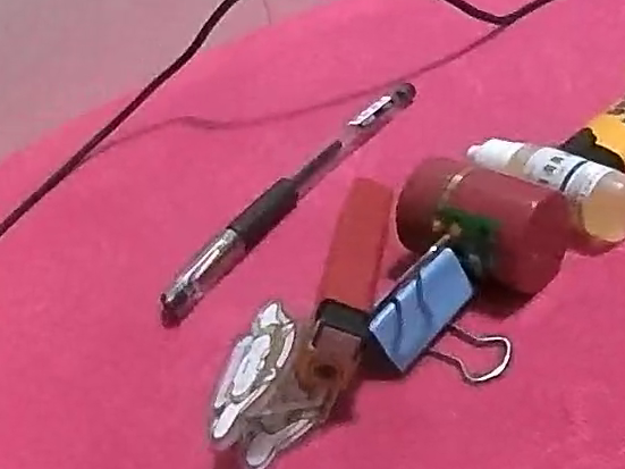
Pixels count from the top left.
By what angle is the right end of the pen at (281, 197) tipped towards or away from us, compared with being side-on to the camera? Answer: away by 41 degrees
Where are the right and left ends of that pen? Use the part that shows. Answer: (414, 87) and (160, 318)
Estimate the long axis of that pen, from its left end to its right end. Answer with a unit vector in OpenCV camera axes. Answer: [0.56, -0.56, 0.62]
